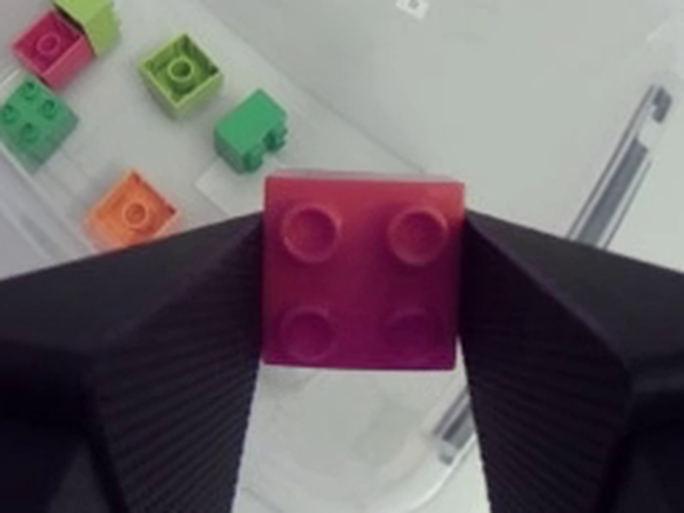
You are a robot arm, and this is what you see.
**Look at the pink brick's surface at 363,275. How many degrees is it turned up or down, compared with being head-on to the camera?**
down by 15 degrees

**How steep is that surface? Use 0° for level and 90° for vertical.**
27 degrees

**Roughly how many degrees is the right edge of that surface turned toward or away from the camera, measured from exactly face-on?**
0 degrees

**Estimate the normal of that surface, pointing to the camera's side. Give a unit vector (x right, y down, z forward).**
x=-0.04, y=0.23, z=-0.97

